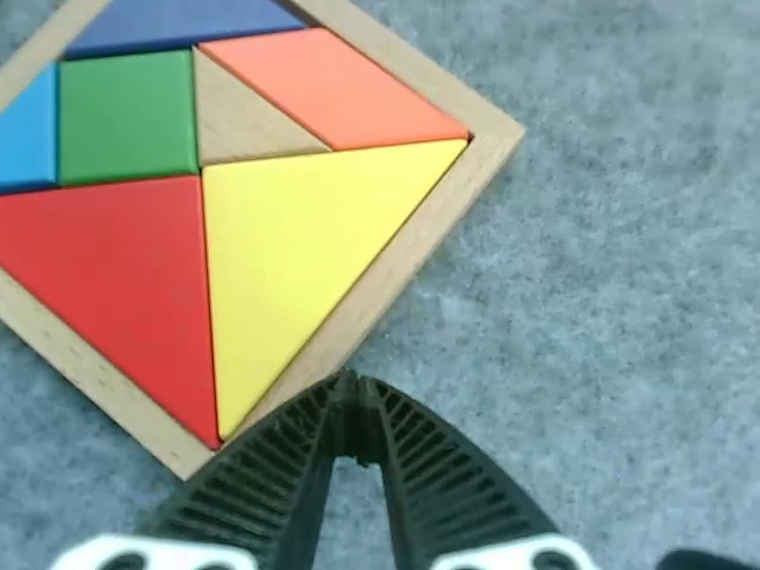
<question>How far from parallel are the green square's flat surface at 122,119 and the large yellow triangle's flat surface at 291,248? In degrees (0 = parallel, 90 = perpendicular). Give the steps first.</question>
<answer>Normal (right, down, forward): x=-0.03, y=-0.17, z=-0.98
Other normal: x=-0.01, y=-0.17, z=-0.99
Result: 1 degree.</answer>
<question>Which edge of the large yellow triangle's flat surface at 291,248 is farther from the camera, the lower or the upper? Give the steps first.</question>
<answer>Normal (right, down, forward): x=-0.01, y=-0.17, z=-0.99
Result: Upper.</answer>
